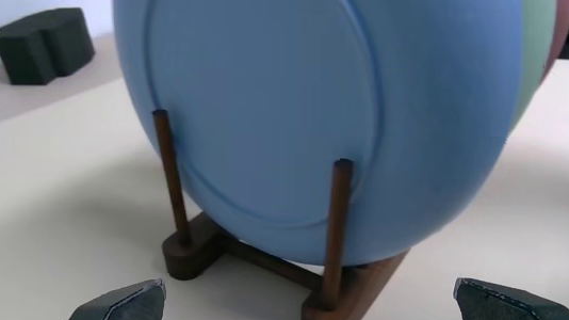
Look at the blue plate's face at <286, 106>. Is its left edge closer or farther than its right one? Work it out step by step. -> Normal (right, down, forward): [-0.55, 0.41, -0.73]
Result: farther
